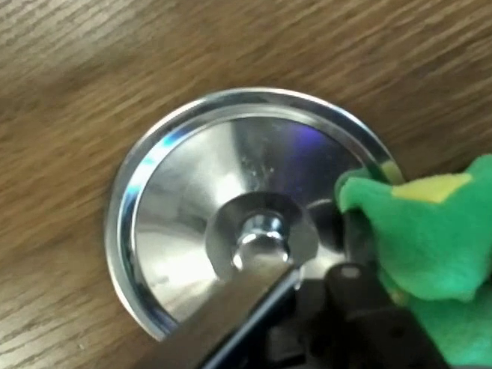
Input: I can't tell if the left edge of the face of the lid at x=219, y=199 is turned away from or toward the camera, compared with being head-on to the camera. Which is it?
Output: away from the camera
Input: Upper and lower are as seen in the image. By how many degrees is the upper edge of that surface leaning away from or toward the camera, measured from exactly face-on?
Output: toward the camera by 18 degrees
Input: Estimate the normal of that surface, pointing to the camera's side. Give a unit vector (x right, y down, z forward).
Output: [-0.11, 0.29, -0.95]
